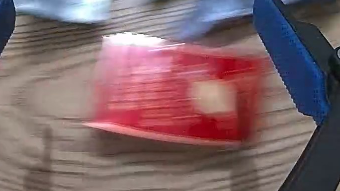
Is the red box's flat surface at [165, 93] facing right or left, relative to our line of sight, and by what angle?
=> 6° right
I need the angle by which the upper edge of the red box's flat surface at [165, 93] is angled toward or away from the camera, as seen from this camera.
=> 6° away
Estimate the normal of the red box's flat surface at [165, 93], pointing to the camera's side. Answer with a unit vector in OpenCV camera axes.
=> (0.12, -0.10, -0.99)
